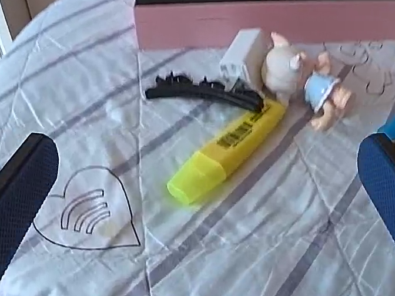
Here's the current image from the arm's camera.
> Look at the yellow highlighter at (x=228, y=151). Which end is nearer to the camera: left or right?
The left end.
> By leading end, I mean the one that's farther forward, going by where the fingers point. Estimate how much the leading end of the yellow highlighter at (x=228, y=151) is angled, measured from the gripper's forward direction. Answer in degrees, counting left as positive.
-44
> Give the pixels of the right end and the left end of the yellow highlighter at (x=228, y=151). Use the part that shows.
(x=280, y=102) and (x=174, y=197)
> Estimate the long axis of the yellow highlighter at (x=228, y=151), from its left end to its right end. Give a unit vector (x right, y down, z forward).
(0.68, -0.56, 0.47)
